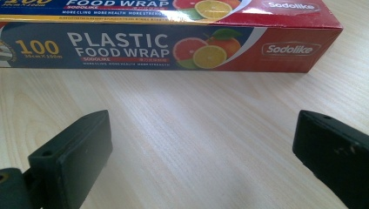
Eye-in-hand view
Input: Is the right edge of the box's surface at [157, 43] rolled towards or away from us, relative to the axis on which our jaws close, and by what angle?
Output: 0°
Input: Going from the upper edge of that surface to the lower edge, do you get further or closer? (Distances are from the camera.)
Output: further
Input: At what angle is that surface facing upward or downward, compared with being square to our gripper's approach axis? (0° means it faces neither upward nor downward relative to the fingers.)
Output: 36° down
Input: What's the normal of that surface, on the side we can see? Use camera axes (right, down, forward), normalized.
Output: (0.00, 0.80, -0.60)
